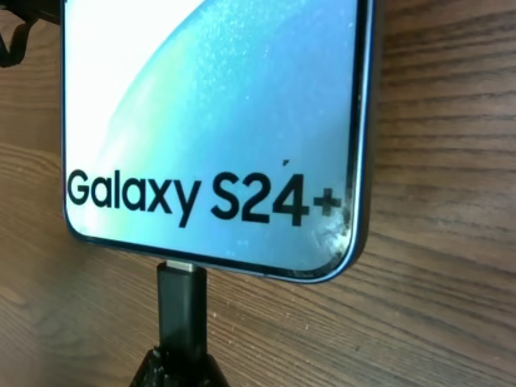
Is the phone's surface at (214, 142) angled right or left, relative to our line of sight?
Left
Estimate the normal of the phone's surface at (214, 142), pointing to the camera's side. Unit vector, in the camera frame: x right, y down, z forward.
(-0.34, 0.01, -0.94)
